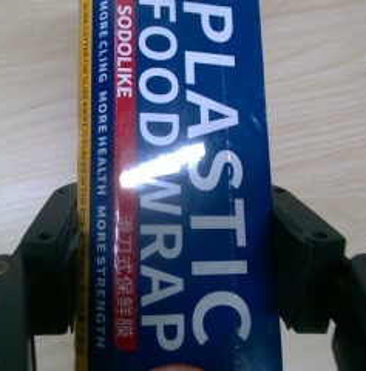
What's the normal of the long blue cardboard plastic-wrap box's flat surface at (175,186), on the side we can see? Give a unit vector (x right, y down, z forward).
x=0.27, y=-0.18, z=-0.95
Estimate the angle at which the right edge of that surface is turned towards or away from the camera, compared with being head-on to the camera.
away from the camera by 14 degrees
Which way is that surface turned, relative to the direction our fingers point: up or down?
up
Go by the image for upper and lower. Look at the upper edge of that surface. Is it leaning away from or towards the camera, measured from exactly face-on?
away from the camera
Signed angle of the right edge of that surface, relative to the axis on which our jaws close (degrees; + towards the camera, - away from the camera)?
-8
